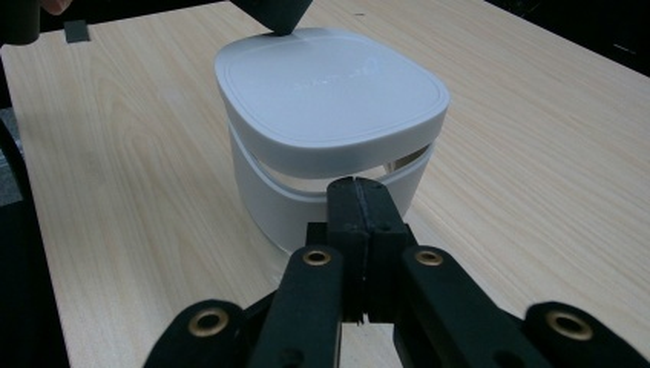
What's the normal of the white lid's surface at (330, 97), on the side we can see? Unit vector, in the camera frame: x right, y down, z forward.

(0.05, -0.65, -0.76)

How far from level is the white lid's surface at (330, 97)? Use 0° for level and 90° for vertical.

2°

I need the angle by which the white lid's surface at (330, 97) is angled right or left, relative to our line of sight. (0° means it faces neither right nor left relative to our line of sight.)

Right by 6°

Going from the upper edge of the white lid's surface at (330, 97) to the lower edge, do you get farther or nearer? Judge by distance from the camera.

Nearer

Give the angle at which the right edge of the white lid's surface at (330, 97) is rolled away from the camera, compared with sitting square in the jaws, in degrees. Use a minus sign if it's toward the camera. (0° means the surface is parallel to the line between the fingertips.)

2

